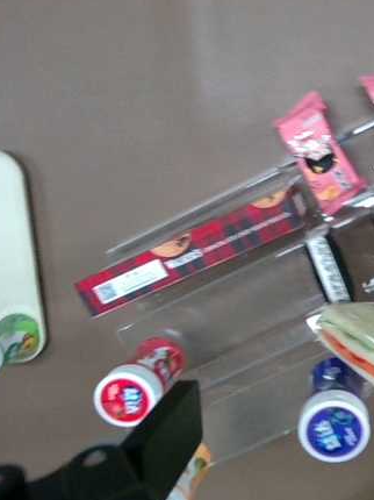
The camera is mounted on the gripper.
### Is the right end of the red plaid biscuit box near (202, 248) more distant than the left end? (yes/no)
no

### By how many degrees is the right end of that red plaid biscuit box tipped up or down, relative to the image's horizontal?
up by 24 deg

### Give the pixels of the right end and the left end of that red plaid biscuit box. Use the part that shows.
(304, 203) and (82, 302)

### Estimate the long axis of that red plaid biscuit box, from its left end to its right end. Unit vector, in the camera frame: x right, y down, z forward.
[0.83, -0.39, -0.39]

